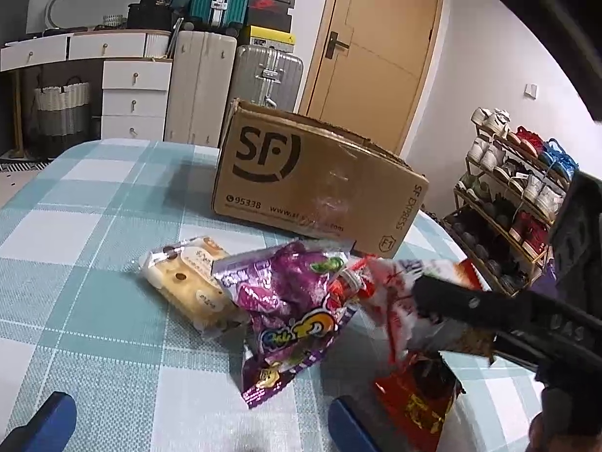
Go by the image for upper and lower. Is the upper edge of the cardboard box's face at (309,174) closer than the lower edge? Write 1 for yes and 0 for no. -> 1
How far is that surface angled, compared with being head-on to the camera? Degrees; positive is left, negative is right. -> -8
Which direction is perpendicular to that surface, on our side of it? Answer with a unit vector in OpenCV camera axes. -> x=0.09, y=0.44, z=-0.90
